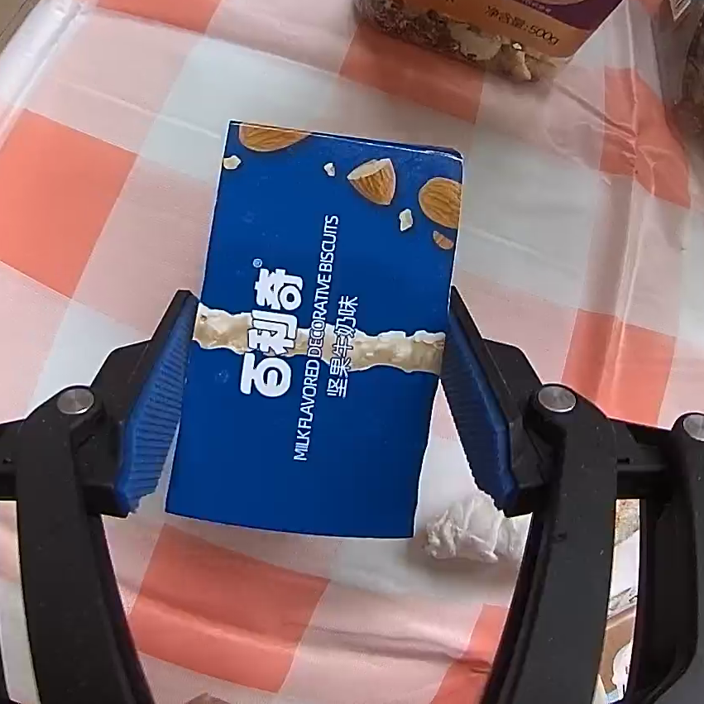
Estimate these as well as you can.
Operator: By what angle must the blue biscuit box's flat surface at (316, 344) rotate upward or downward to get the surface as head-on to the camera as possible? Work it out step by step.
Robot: Normal (right, down, forward): [0.10, 0.05, -0.99]
Result: Turn it 2 degrees upward.
